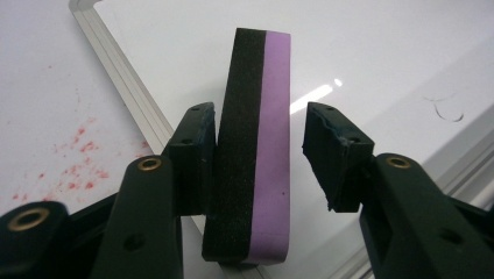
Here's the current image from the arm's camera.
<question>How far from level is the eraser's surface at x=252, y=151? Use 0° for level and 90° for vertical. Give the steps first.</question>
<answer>Normal (right, down, forward): x=0.02, y=-0.43, z=-0.90
Up: x=-0.02, y=-0.47, z=-0.88
Result: 4°</answer>
